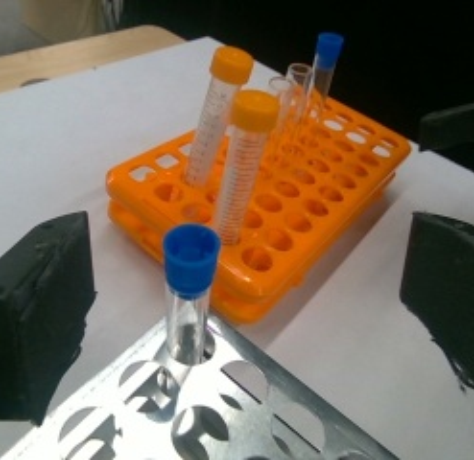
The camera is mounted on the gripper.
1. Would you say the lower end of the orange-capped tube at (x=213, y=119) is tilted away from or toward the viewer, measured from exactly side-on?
away
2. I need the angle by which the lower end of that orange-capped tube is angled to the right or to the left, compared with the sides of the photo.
left by 18 degrees
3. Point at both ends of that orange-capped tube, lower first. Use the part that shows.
(x=192, y=185) and (x=237, y=48)
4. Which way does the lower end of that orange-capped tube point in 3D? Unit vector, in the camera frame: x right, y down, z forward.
(-0.31, 0.66, 0.69)
